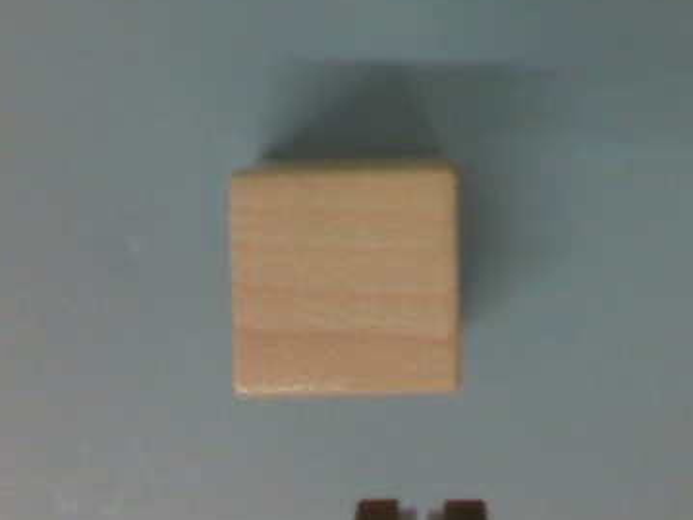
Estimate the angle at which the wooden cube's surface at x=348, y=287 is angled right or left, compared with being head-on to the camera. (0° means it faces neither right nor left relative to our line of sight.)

3° left

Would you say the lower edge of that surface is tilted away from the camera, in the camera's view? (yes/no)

yes

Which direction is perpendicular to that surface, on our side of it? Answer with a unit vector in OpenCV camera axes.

(-0.06, 0.13, -0.99)

